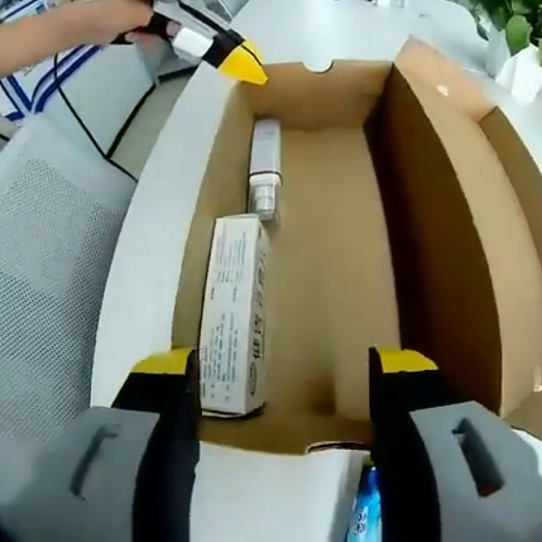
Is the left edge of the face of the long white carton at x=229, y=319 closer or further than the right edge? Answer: further
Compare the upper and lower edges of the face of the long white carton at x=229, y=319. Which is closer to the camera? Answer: lower
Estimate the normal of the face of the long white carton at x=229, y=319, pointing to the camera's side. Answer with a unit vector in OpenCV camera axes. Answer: (-0.13, -0.37, -0.92)
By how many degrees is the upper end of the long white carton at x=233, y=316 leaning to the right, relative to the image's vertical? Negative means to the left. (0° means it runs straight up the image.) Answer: 1
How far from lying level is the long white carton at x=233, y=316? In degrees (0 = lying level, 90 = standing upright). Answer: 3°
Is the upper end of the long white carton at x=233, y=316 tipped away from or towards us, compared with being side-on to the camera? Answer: away
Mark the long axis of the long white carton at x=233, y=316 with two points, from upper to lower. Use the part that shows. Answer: x=238, y=214 and x=233, y=416
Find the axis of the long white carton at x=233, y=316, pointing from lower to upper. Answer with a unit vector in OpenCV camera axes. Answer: (-0.01, -0.94, 0.33)
